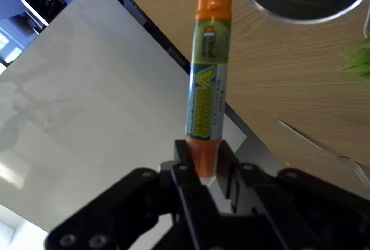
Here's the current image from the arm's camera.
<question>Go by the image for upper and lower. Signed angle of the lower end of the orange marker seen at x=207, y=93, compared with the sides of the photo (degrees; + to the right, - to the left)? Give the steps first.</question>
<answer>Ends: lower x=198, y=178; upper x=217, y=0
Result: -6</answer>
